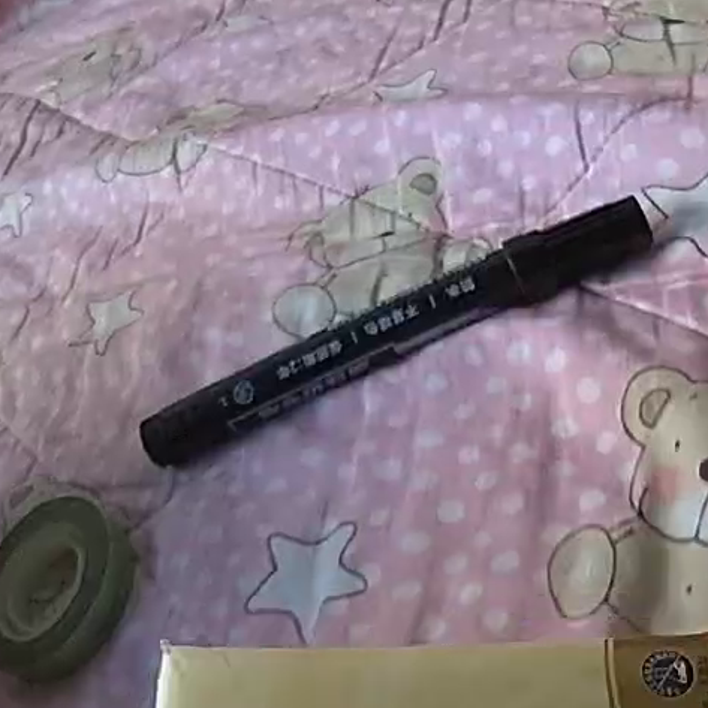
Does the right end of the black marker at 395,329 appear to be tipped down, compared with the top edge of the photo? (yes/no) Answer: No.
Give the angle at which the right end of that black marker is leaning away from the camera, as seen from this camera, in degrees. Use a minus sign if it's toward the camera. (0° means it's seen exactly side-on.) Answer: -9
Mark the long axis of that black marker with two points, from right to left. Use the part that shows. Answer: 649,219 and 146,452
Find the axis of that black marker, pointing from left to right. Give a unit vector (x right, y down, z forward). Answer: [0.89, -0.42, -0.19]
